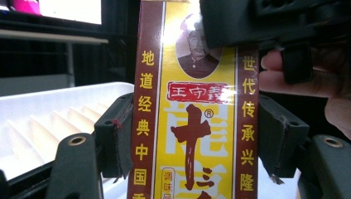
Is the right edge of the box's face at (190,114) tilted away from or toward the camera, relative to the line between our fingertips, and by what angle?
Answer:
1 deg toward the camera.
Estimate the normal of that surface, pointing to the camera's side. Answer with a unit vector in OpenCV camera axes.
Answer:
[-0.02, -0.10, -1.00]
